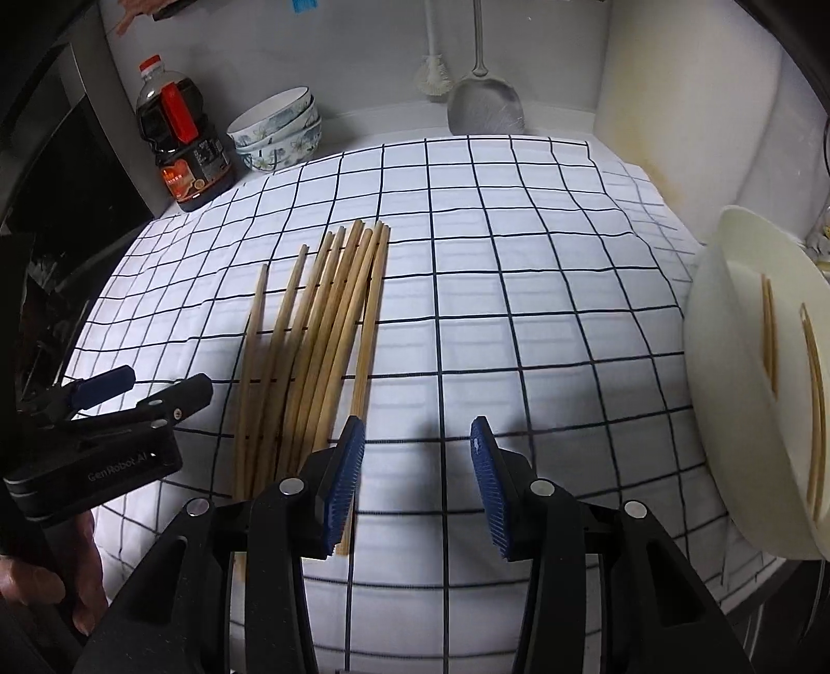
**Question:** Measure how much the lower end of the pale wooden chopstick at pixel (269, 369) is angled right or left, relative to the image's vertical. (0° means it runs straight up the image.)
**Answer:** Left by 13 degrees.

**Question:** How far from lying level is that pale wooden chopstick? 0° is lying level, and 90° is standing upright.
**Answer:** 1 degree.

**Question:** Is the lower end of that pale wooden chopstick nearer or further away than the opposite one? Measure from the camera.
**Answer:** Nearer.

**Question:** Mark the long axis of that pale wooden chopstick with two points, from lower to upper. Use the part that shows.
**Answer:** (247, 497) and (306, 245)

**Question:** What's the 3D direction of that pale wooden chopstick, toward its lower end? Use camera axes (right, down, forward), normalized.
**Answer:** x=-0.02, y=0.84, z=-0.53

